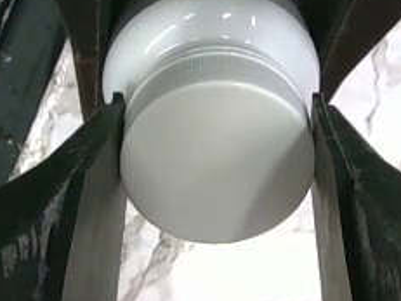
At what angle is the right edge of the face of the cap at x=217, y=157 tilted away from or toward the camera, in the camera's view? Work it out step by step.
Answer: Normal (right, down, forward): (0.00, 0.52, -0.86)
Result: 2° away from the camera.
